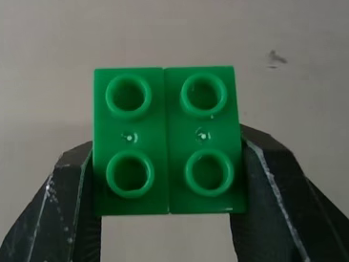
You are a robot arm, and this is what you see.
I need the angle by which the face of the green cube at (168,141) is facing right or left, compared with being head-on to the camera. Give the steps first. Normal (right, down, forward): [0.08, -0.17, -0.98]
Result: 4° right
